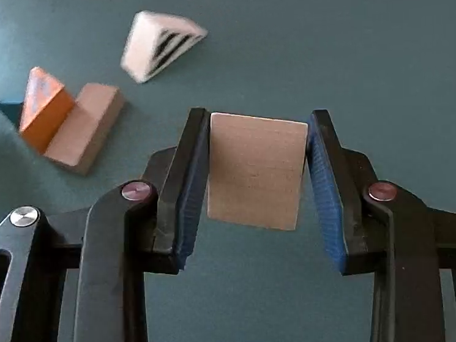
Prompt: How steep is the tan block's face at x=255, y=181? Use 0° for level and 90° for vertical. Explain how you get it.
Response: Normal (right, down, forward): (-0.25, 0.45, -0.86)
Up: (-0.23, -0.43, -0.87)
Result: 52°

